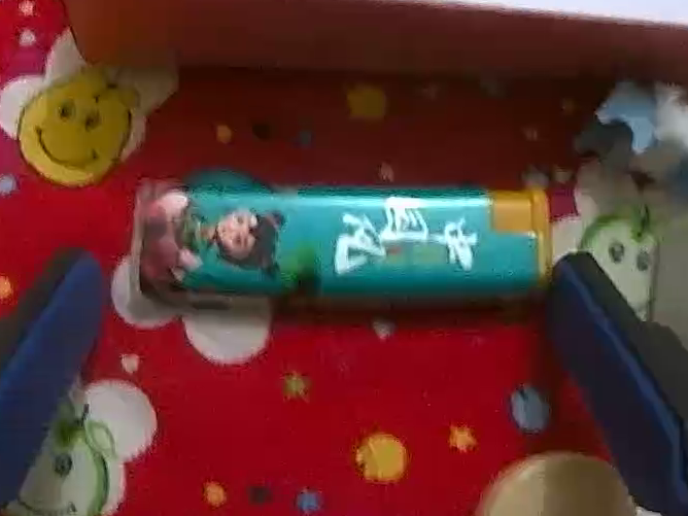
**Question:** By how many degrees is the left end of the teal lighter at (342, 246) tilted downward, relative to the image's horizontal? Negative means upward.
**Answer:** -1

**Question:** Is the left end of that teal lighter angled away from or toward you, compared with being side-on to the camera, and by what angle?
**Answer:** 4° toward

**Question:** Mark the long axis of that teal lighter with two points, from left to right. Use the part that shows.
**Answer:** (134, 236) and (550, 244)

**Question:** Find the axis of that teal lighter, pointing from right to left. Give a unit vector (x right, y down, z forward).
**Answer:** x=-1.00, y=-0.02, z=-0.06

